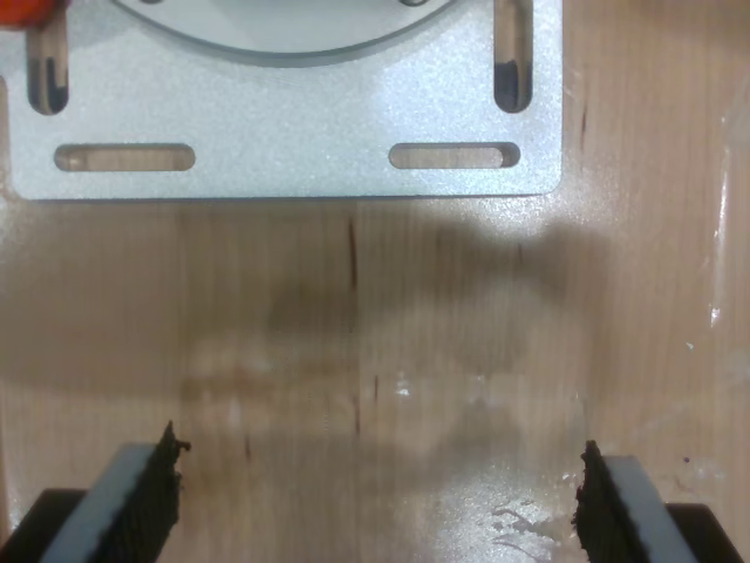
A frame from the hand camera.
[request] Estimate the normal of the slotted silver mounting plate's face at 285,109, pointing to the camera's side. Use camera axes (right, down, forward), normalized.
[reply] (0.02, 0.11, -0.99)
